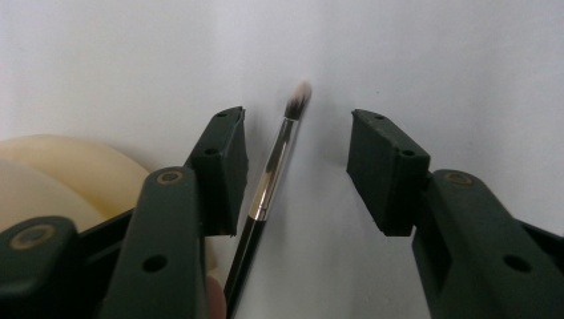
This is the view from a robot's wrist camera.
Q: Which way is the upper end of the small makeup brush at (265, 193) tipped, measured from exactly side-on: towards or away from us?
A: towards
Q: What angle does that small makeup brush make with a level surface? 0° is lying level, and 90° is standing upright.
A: 1 deg
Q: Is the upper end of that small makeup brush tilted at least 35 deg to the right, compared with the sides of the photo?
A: no
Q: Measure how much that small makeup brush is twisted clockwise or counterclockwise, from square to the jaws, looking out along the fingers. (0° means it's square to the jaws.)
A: CW by 19 deg
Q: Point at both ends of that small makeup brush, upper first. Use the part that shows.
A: (304, 81) and (222, 316)
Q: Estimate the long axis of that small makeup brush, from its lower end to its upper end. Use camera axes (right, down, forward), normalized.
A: x=0.33, y=-0.93, z=-0.19
